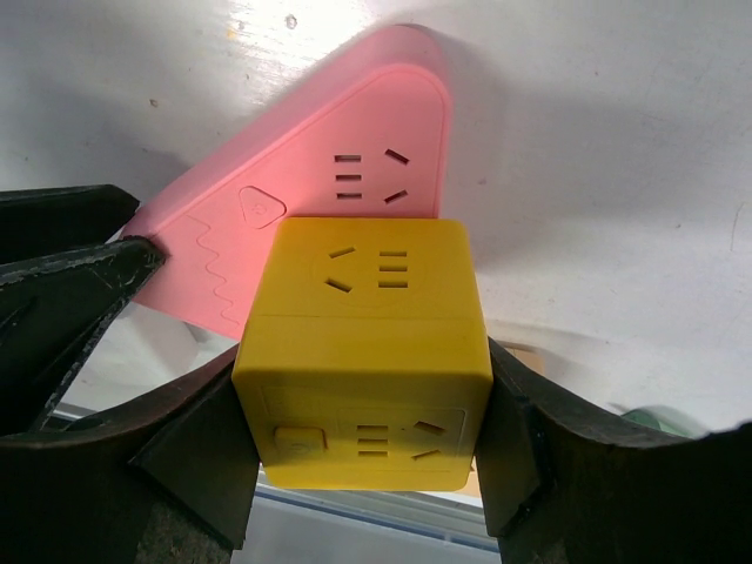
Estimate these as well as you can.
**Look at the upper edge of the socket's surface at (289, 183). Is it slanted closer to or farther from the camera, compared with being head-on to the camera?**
Closer

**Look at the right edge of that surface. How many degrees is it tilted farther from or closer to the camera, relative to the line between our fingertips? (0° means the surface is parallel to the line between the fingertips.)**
1 degree closer

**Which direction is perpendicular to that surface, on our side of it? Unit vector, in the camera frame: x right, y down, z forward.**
(-0.05, 0.66, -0.75)

